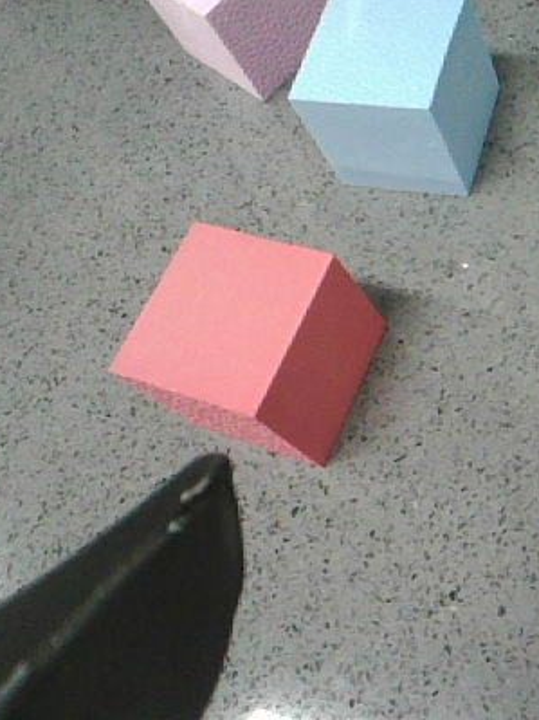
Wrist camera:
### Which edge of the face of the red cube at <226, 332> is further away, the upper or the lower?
The upper edge.

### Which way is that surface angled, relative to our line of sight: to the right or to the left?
To the left.

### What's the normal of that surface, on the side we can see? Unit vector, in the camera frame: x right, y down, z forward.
[-0.42, -0.37, -0.83]

